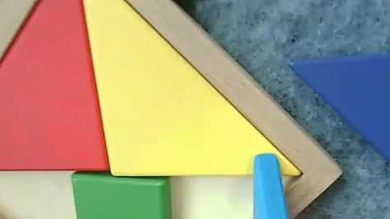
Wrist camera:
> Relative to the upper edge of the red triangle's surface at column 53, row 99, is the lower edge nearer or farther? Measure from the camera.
farther
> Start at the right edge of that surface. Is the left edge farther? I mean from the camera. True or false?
true
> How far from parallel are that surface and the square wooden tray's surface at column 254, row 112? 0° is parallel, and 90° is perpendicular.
2°
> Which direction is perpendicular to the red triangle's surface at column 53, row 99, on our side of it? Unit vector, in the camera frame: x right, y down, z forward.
x=-0.27, y=0.13, z=-0.95
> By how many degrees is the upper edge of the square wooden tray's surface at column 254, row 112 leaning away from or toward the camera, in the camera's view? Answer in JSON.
{"direction": "toward", "degrees": 6}
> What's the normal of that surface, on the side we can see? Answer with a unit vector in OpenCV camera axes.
x=-0.25, y=0.11, z=-0.96
